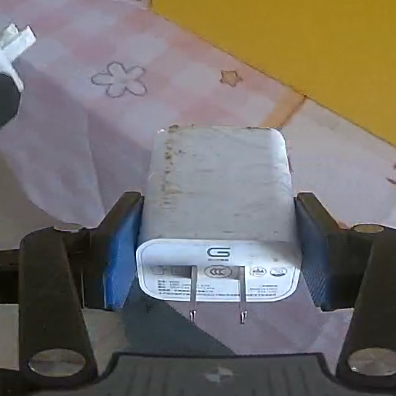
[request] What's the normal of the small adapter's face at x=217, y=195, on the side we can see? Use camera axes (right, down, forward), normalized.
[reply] x=-0.01, y=-0.69, z=-0.72
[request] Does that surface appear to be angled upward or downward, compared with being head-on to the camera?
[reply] Up
